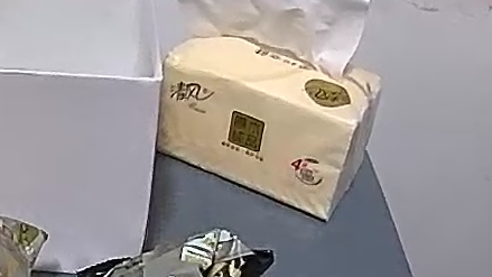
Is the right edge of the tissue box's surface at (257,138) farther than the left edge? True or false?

False

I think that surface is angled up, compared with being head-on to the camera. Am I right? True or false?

False

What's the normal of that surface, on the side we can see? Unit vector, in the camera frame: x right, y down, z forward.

(-0.37, 0.39, -0.84)

